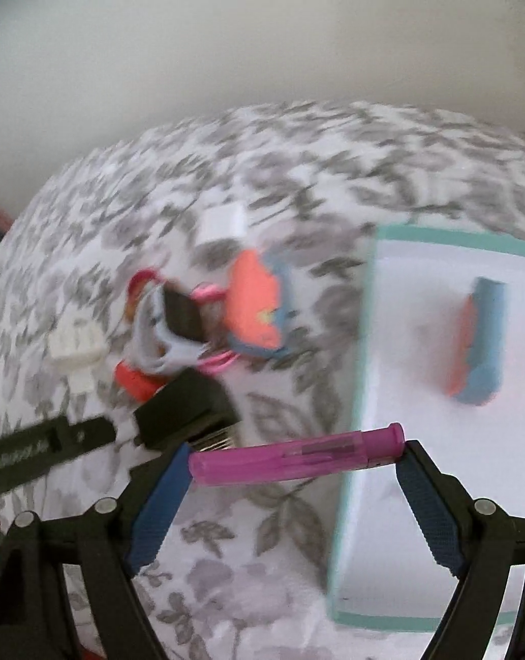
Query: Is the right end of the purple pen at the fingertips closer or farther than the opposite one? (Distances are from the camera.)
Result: closer
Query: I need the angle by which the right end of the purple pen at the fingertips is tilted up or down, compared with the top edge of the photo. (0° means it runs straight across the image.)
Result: 8 degrees up
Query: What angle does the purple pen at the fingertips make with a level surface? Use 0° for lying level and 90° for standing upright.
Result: 3 degrees
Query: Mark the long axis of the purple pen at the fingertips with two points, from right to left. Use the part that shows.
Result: (405, 439) and (189, 471)
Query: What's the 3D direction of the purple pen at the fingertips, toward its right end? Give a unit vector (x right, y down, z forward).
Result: x=0.97, y=-0.20, z=-0.17
